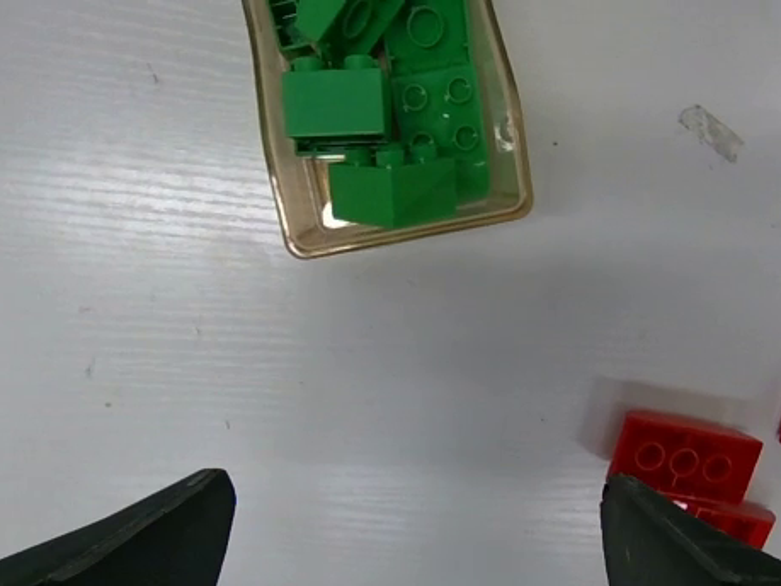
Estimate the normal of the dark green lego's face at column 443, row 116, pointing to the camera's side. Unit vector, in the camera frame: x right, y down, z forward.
(0.06, 0.11, -0.99)
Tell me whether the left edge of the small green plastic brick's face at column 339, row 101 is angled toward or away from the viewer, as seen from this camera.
Away.
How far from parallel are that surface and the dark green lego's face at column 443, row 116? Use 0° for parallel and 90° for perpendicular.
11°.
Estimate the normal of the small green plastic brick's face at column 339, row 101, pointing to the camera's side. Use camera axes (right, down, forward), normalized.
(-0.13, 0.15, -0.98)
